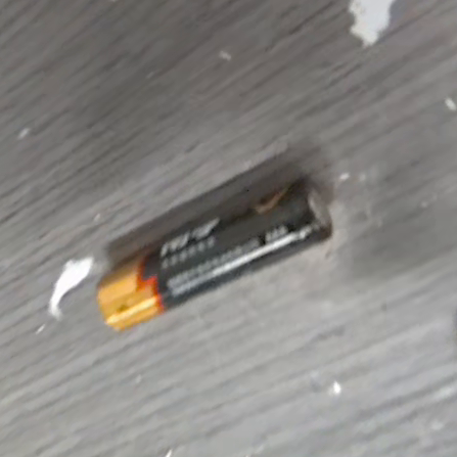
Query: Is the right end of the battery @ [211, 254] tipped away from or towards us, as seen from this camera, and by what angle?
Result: Towards by 25 degrees
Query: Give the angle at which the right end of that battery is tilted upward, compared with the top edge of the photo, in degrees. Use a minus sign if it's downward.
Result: 25
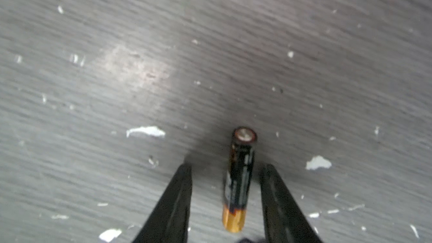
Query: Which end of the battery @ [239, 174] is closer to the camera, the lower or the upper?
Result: Upper
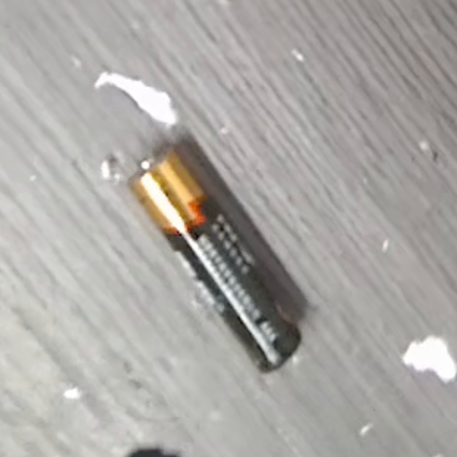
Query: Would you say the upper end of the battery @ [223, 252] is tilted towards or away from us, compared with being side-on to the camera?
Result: Towards
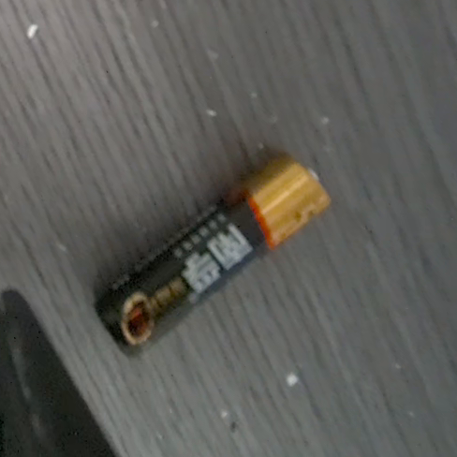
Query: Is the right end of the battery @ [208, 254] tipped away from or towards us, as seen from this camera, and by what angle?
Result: Away by 1 degree
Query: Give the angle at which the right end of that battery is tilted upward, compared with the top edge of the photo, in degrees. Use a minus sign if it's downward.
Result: 40
